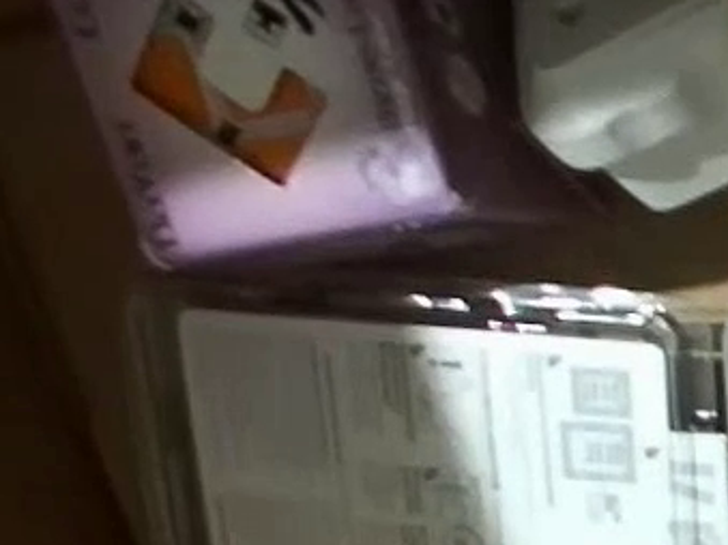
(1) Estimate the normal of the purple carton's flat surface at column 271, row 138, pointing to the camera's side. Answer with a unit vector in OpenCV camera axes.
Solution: [-0.52, 0.05, -0.85]
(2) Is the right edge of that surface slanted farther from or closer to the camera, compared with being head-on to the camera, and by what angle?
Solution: closer by 33 degrees
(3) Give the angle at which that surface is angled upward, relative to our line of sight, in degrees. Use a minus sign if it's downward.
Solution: 0
